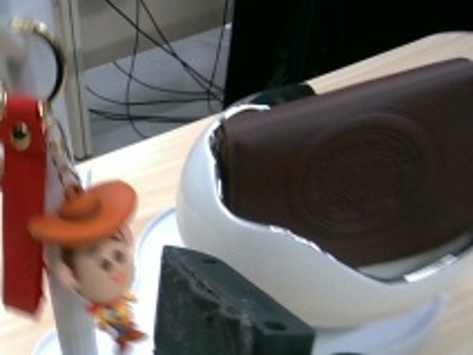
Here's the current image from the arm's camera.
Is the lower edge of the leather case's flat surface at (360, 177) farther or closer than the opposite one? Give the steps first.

Normal (right, down, forward): (0.23, 0.21, -0.95)
Result: farther

